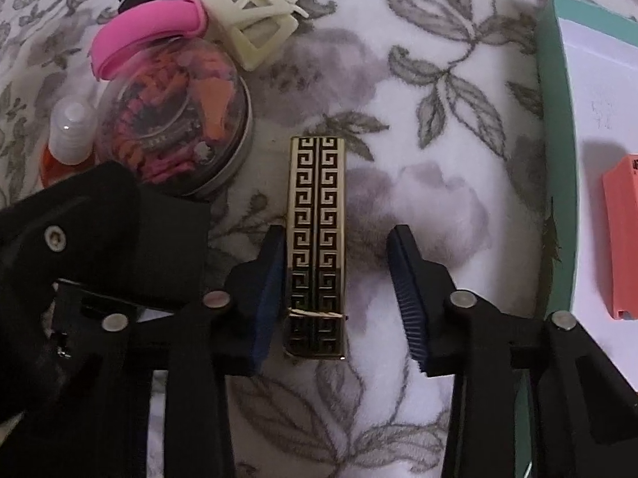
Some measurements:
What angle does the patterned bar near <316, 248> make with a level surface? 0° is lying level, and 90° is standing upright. 4°.
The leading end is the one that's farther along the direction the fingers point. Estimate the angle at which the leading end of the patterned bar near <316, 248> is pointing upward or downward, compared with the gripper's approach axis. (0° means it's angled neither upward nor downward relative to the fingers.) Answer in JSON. {"direction": "up", "degrees": 55}
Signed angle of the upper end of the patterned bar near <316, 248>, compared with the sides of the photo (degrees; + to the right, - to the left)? 2
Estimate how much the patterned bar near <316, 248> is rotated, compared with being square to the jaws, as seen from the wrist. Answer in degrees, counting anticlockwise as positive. -1
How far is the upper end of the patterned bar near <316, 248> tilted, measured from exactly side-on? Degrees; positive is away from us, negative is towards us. 3
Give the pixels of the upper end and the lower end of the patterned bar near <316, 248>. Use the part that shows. <320, 136> and <314, 358>
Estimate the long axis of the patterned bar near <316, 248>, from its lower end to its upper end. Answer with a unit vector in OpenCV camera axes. [0.03, -1.00, 0.07]
